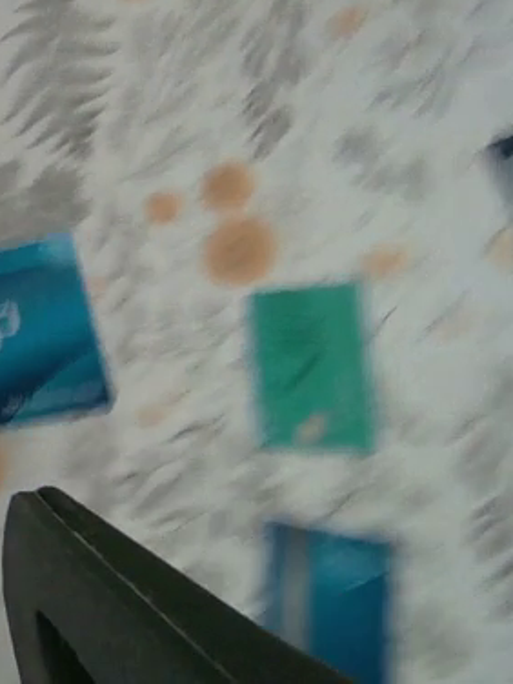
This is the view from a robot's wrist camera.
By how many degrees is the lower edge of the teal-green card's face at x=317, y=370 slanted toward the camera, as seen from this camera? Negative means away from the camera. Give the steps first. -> Normal (right, down, forward): [-0.38, -0.15, -0.91]
Result: 8
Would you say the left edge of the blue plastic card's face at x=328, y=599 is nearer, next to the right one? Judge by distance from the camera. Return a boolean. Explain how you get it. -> Normal (right, down, forward): [-0.37, -0.17, -0.91]
Result: False
